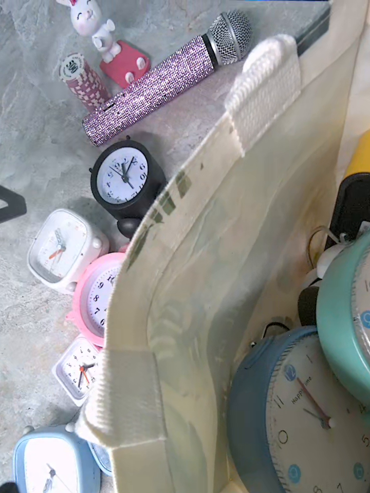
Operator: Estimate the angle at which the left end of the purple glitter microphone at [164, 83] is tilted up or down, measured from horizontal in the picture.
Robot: down by 35°
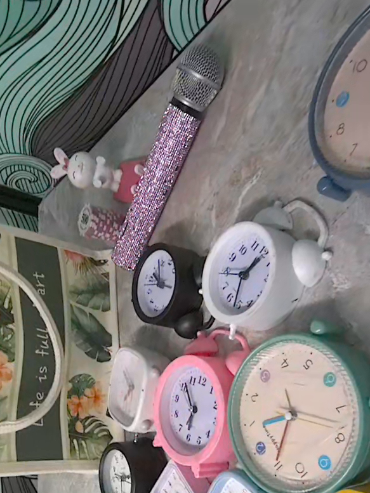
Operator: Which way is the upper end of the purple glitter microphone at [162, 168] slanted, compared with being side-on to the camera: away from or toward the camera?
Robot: toward the camera
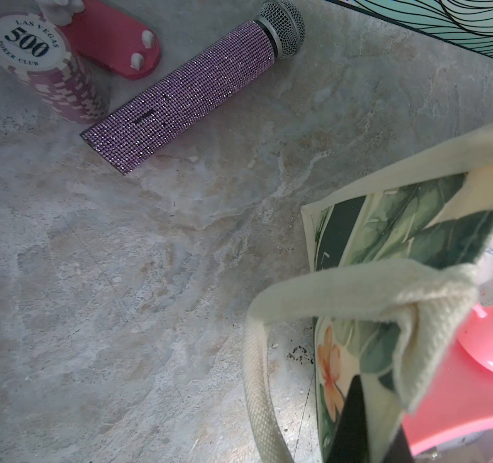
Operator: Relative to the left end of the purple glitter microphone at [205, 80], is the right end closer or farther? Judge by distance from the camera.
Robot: farther
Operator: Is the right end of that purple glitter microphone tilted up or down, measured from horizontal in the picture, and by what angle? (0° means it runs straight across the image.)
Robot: up by 37°
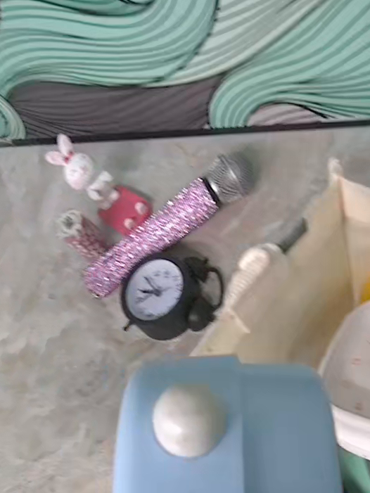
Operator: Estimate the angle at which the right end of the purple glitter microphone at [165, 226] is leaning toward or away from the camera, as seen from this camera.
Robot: toward the camera by 6°
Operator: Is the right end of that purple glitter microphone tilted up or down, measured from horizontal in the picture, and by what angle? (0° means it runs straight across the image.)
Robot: up by 38°
